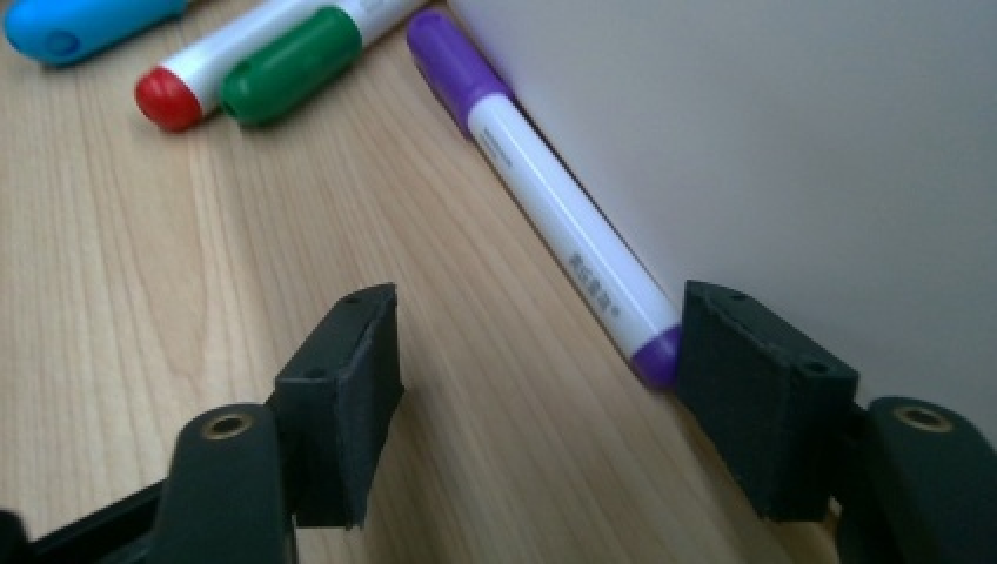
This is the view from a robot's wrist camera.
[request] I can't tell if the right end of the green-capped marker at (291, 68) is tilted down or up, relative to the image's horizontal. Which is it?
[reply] up
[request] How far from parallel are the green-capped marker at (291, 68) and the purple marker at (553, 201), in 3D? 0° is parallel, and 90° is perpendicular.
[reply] 60 degrees
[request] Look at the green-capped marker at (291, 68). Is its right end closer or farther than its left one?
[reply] farther
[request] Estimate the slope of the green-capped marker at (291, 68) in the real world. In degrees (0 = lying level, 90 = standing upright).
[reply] 2 degrees
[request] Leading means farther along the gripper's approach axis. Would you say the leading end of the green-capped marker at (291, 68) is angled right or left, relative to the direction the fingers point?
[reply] right
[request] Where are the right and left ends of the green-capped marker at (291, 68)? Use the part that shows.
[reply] (357, 29) and (223, 109)
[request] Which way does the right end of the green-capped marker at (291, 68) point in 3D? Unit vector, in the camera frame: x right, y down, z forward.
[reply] [0.50, -0.66, 0.55]
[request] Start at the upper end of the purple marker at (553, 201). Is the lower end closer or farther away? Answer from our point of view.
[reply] closer
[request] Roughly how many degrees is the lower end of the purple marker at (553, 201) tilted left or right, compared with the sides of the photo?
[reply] 36 degrees right
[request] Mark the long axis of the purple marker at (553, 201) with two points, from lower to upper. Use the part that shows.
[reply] (681, 378) and (418, 14)
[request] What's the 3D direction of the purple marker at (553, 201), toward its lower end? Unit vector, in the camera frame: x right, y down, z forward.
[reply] [0.48, 0.78, -0.40]
